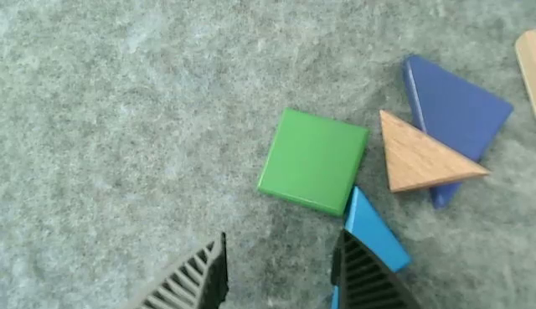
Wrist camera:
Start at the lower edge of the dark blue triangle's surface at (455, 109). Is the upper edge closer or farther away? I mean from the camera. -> farther away
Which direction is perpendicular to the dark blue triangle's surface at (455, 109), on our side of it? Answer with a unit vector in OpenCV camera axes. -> x=-0.08, y=-0.28, z=-0.96
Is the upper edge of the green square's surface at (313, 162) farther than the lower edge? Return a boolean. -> true
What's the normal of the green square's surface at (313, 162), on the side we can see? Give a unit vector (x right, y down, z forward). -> x=-0.10, y=-0.27, z=-0.96
